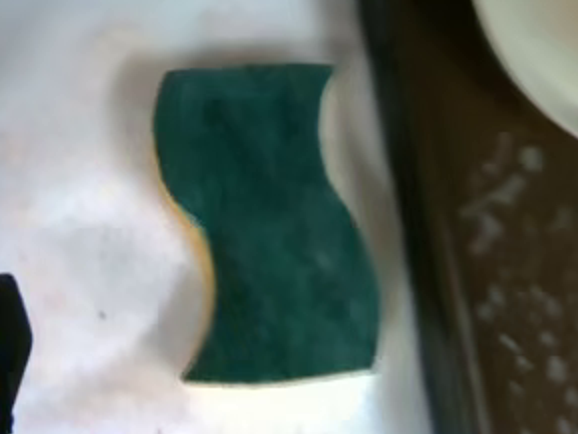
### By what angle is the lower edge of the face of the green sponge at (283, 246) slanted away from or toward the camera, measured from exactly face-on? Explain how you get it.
Normal (right, down, forward): (0.14, -0.13, -0.98)
Result: 5 degrees toward the camera

